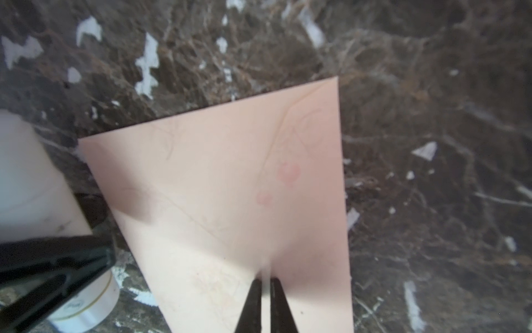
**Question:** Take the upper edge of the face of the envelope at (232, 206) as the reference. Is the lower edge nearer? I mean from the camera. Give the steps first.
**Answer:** Normal (right, down, forward): x=-0.13, y=0.34, z=-0.93
Result: no

